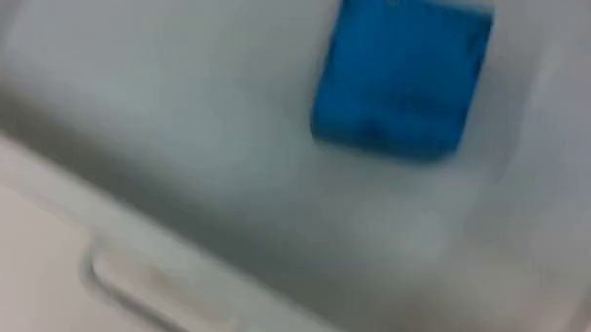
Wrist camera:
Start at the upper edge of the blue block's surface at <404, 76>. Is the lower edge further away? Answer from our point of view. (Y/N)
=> N
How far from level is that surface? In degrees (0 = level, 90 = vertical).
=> 5°
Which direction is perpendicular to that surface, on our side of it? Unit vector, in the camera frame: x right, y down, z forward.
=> x=-0.04, y=-0.16, z=-0.99
